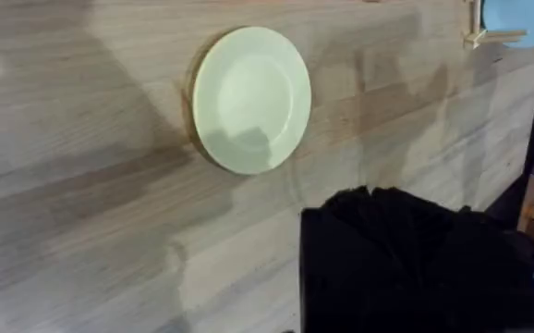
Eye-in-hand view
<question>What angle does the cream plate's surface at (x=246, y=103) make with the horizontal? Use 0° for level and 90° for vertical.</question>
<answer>0 deg</answer>
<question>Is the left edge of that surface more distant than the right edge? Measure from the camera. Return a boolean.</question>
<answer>false</answer>
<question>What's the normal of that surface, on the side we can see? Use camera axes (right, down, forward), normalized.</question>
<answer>x=0.62, y=0.23, z=-0.75</answer>
